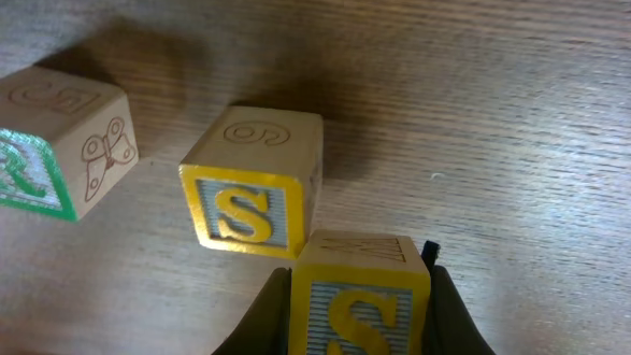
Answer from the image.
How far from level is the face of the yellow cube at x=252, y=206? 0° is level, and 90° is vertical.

2°

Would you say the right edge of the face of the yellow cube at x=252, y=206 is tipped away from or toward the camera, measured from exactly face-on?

Toward

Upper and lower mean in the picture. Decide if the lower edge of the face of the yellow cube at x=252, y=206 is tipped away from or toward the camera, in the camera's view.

Away

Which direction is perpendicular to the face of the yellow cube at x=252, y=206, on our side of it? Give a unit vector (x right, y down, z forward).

x=-0.19, y=0.60, z=-0.77

